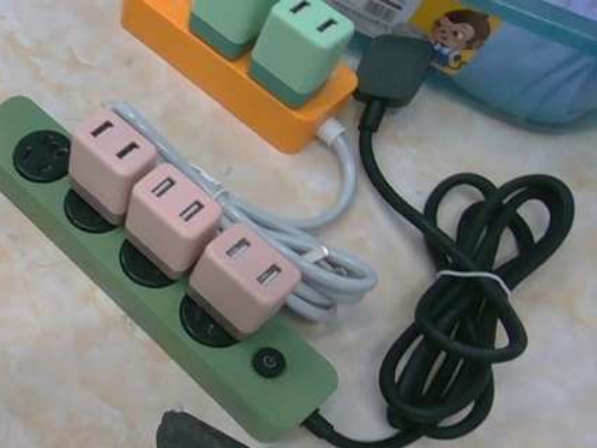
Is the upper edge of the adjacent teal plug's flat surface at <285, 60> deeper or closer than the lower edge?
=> Closer.
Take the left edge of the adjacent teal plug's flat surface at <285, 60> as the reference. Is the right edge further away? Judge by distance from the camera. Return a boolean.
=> False
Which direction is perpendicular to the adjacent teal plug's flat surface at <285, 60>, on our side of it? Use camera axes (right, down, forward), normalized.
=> [-0.59, 0.53, -0.61]
